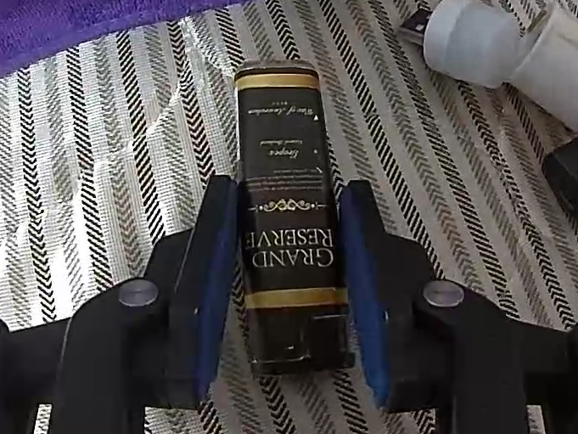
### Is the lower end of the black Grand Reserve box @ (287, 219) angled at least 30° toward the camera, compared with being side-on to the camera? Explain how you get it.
Ends: lower (300, 373); upper (276, 64)
Axis, upper to lower (right, down, forward): (0.08, 0.97, -0.22)
Result: No

